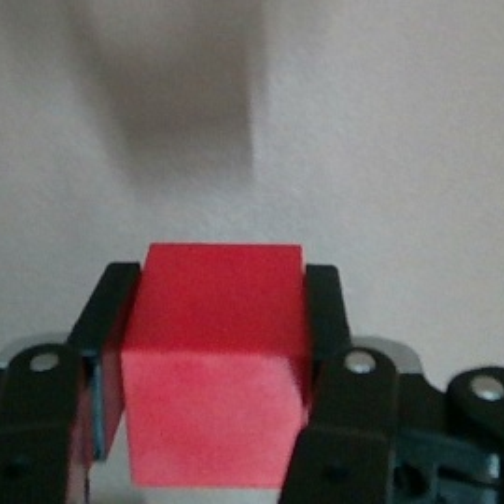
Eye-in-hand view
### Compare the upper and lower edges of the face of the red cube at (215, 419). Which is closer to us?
the upper edge

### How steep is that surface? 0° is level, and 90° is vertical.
9 degrees

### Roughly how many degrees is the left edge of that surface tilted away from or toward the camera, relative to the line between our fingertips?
3 degrees away from the camera

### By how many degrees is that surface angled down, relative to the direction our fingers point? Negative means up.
12

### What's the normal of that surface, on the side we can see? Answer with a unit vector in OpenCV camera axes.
(-0.07, 0.52, -0.85)

